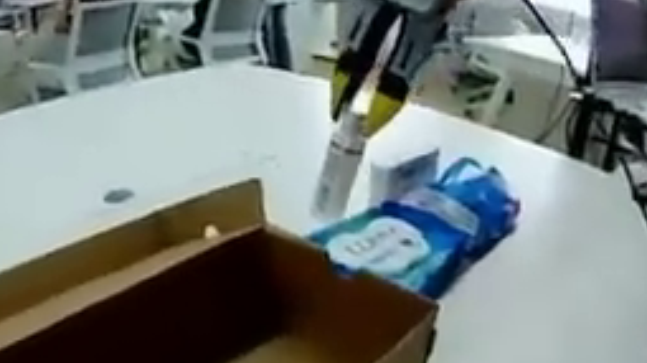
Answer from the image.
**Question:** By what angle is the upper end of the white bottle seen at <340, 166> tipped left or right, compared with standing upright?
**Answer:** 10 deg right

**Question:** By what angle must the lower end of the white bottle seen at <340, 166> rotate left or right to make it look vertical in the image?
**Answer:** Turn it 16 deg right

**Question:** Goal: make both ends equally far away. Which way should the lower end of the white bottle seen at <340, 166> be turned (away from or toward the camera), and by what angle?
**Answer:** Turn it 27 deg toward the camera

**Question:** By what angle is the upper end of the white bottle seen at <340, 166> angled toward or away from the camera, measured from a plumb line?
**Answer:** 6 deg toward

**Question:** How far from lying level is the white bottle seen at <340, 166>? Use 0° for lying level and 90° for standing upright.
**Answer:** 78 deg

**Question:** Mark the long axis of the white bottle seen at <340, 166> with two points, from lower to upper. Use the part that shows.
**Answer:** <325, 220> and <355, 111>

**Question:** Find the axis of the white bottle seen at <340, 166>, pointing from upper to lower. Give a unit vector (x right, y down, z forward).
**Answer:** x=-0.23, y=0.85, z=0.48

